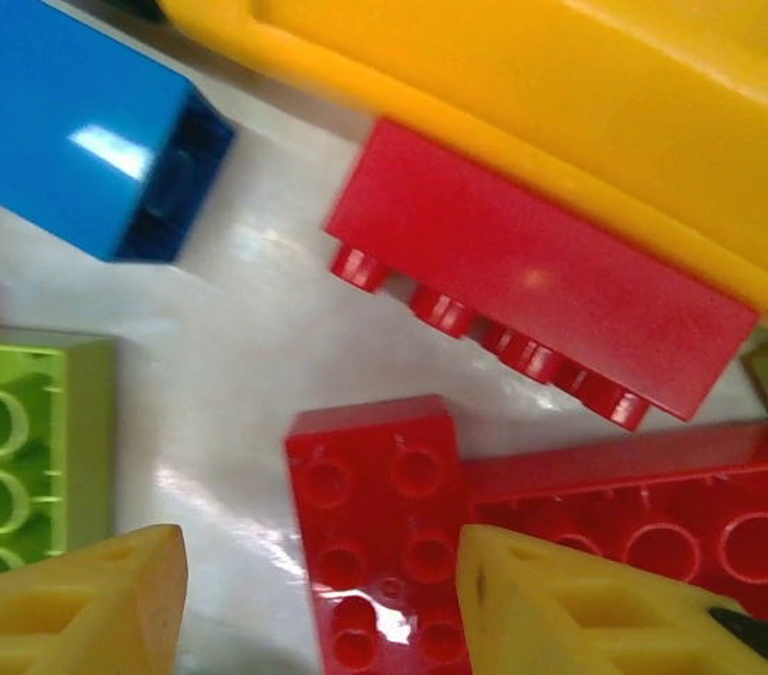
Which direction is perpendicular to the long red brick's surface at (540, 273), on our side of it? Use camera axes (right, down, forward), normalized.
x=0.01, y=0.14, z=-0.99

